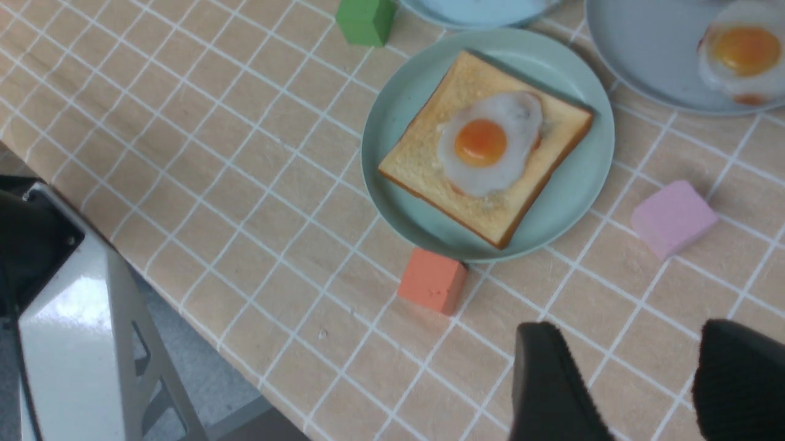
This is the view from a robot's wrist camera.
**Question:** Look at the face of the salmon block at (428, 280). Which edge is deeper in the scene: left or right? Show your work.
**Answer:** Normal (right, down, forward): (-0.35, -0.24, -0.91)
Result: Left

